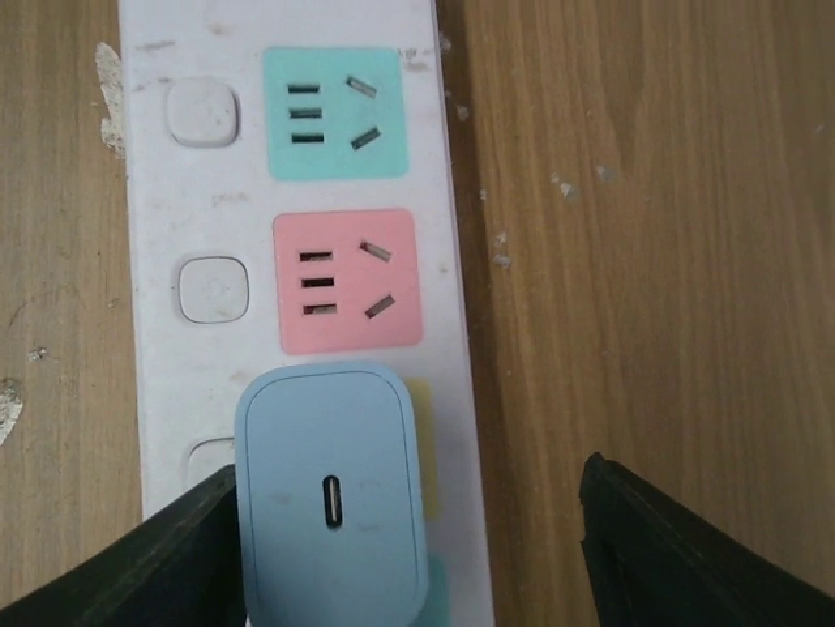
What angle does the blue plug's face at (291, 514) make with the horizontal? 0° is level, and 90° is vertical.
1 deg
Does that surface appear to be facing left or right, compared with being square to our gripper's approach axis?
right
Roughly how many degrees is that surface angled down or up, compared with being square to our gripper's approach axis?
up by 32 deg
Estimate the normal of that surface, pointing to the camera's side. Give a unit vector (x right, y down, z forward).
[0.17, -0.11, -0.98]
